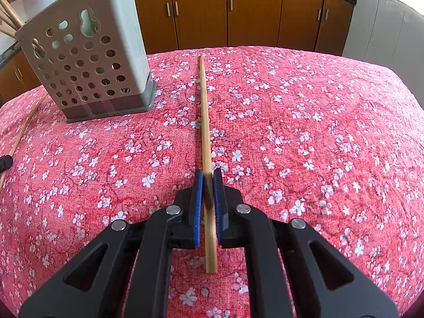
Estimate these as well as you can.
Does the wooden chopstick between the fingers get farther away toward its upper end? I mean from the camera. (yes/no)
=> yes
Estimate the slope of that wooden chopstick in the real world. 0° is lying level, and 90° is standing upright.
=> 1°
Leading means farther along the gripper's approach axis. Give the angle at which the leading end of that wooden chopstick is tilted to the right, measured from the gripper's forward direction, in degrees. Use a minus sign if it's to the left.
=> -3
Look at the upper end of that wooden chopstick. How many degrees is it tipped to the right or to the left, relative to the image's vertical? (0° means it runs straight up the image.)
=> 3° left
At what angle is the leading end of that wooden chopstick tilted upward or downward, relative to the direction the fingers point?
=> 36° up
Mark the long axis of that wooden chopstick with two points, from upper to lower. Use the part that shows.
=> <202, 54> and <212, 273>
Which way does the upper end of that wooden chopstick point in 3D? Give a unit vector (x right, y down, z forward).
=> (-0.06, -0.86, 0.50)
